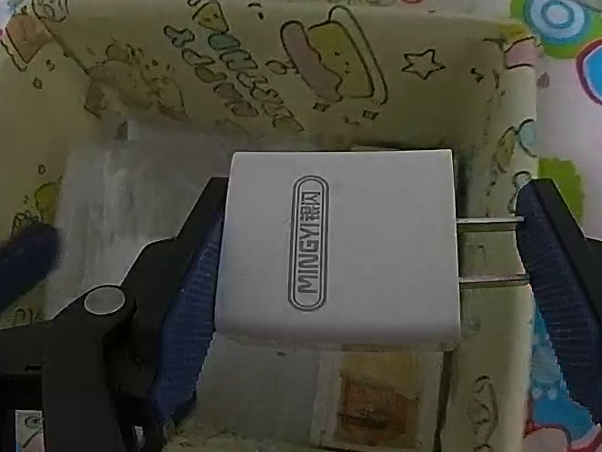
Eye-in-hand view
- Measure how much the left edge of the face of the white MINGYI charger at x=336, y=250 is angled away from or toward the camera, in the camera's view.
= Away by 8 degrees.
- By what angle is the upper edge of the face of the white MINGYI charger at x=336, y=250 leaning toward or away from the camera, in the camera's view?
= Away by 15 degrees.
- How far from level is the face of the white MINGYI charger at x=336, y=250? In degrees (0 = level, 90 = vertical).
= 2 degrees.
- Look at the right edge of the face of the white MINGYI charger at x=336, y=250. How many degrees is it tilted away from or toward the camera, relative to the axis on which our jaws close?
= Toward by 3 degrees.
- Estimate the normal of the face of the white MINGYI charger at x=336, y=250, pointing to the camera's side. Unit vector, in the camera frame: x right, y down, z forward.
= (-0.18, -0.30, -0.93)
